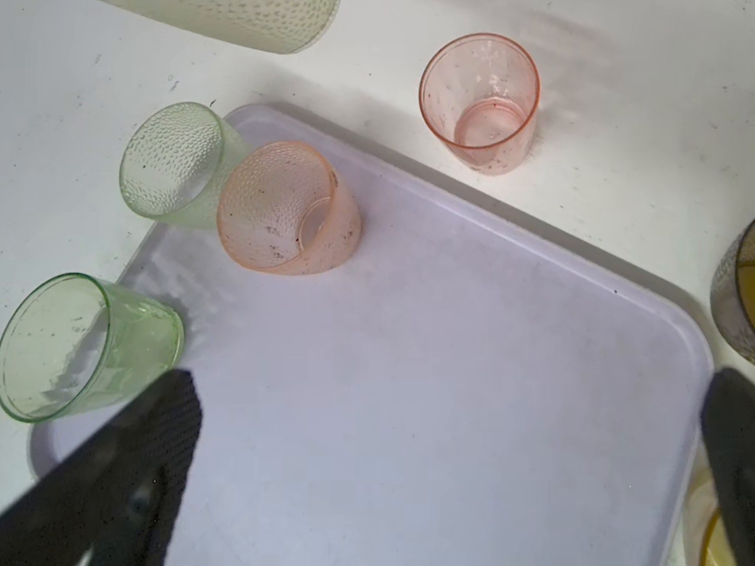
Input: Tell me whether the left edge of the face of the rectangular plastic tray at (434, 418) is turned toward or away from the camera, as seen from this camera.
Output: Away
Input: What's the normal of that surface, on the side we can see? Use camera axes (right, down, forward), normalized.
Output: (-0.32, -0.13, -0.94)
